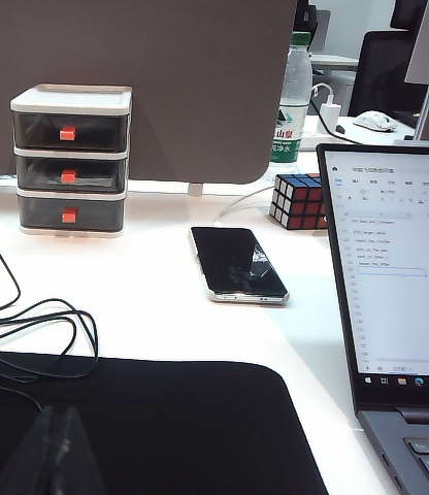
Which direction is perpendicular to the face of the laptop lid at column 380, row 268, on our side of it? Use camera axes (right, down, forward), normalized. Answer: [0.16, -0.36, -0.92]
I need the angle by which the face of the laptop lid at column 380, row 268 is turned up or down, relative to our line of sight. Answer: 21° up
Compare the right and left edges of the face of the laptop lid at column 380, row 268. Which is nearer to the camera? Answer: left
